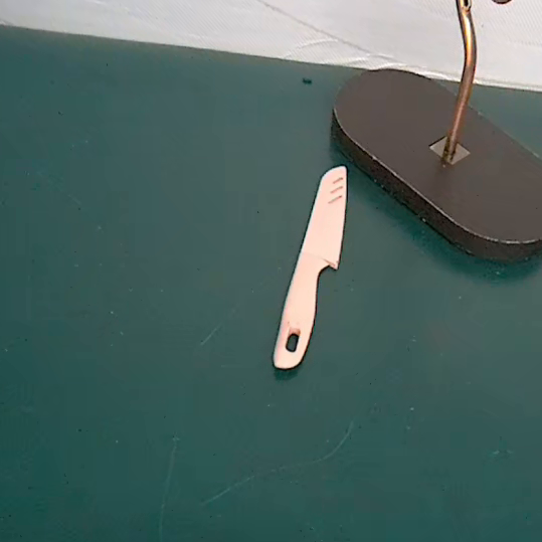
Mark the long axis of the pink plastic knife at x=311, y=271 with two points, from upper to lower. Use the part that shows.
x=342, y=166 and x=281, y=369
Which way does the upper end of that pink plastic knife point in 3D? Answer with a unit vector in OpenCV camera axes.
x=0.26, y=-0.67, z=0.70
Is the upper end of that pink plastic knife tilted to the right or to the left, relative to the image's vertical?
right
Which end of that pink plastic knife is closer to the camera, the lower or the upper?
lower
